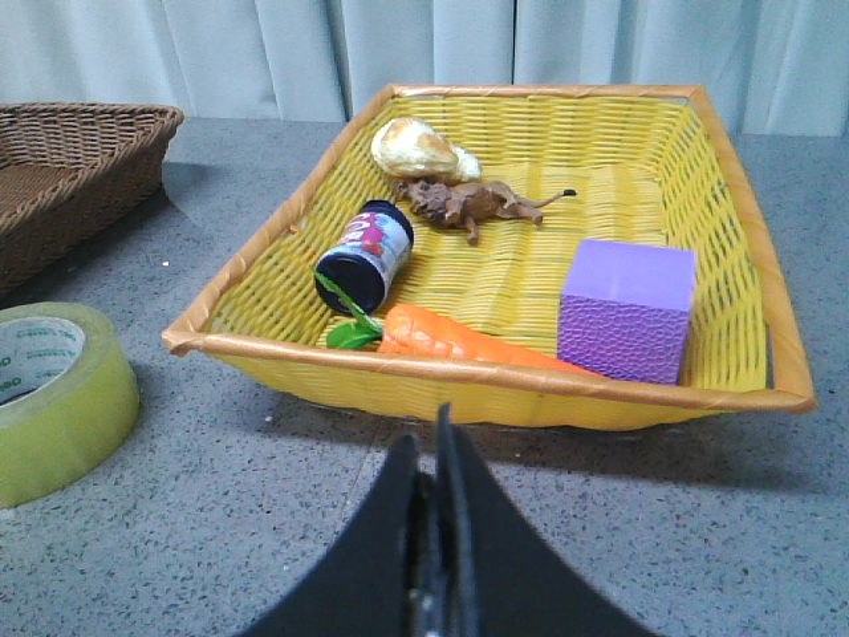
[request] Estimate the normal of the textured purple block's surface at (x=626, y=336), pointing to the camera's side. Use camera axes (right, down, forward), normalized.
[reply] [-0.36, 0.53, -0.77]
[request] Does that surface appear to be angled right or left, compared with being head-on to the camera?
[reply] Left
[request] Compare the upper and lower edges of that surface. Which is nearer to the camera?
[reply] Upper
